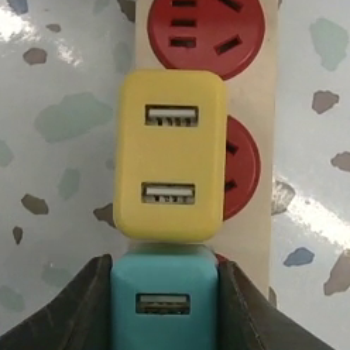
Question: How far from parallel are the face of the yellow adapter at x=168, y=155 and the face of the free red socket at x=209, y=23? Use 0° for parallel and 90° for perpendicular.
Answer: 3 degrees

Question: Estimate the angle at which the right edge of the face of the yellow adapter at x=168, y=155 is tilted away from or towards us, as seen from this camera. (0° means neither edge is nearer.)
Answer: 1 degree towards us

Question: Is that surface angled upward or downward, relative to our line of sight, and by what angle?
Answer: 7 degrees upward

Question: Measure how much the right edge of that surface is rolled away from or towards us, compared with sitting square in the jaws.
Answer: 0 degrees

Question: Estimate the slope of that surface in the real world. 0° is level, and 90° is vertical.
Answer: 6 degrees

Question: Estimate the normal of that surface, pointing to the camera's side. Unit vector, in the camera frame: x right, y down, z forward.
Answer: [0.00, -0.08, -1.00]

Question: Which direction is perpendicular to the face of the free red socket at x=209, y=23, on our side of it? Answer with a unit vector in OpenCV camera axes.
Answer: [-0.02, -0.02, -1.00]

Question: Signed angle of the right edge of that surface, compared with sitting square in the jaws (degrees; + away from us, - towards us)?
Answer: -2

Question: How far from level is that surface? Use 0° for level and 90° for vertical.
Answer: 8 degrees

